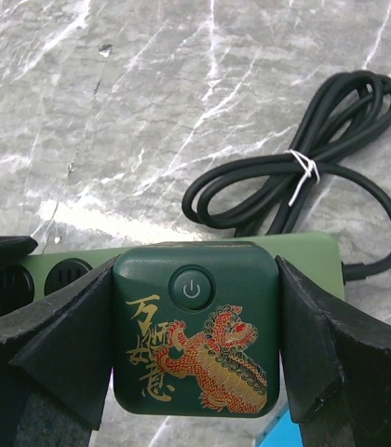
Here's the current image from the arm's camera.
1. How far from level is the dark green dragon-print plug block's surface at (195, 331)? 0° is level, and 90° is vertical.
7 degrees
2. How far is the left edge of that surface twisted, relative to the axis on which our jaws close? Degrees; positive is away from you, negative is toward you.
2
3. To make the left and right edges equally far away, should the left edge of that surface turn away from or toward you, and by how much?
turn it 5 degrees toward me
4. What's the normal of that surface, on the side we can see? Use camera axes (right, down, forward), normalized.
[-0.09, -0.10, -0.99]
